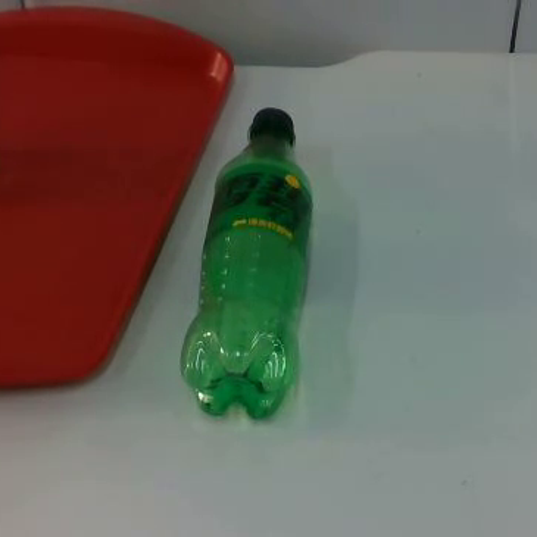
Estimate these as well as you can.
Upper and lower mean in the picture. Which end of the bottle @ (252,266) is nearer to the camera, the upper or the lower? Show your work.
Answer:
Ends: upper (276,109); lower (228,416)
Axis, lower to upper (right, down, forward): [0.11, -0.76, 0.64]
Result: The lower end.
